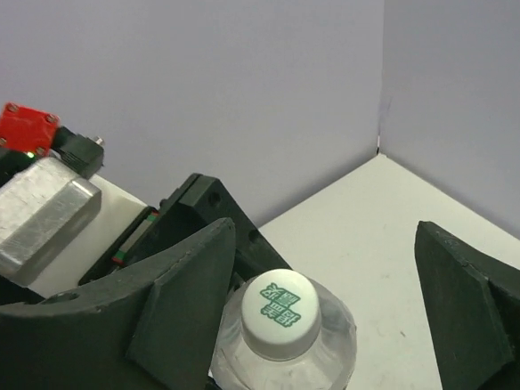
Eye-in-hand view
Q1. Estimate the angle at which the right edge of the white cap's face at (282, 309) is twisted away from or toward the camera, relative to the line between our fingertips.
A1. Away by 4°

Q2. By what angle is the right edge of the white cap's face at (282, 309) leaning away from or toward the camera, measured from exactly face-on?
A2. Toward by 2°

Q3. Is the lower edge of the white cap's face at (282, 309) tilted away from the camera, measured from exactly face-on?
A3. No

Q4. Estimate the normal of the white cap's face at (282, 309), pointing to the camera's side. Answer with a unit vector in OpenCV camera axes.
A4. [-0.08, -0.56, -0.83]

